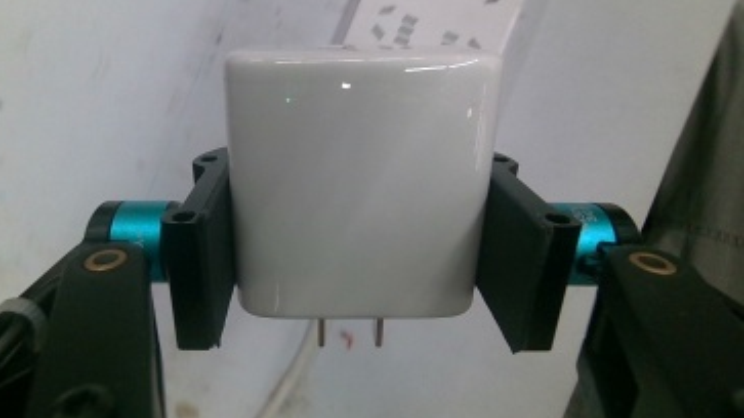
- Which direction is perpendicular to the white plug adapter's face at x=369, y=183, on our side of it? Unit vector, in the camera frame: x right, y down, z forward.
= x=0.11, y=0.36, z=-0.93
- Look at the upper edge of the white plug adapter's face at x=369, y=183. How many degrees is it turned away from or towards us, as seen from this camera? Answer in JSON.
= {"direction": "towards", "degrees": 18}
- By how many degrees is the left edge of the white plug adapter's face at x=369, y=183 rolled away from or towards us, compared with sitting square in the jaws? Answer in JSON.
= {"direction": "away", "degrees": 1}
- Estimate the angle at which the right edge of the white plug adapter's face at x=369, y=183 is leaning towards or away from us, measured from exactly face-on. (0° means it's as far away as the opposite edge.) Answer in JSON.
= {"direction": "away", "degrees": 6}
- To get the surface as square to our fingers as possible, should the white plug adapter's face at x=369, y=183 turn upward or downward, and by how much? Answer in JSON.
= {"turn": "down", "degrees": 1}
